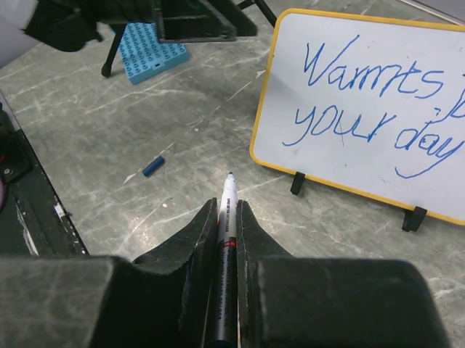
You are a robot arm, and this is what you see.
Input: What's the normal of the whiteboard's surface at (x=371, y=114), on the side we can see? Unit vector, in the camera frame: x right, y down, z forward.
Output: (-0.41, 0.21, -0.89)
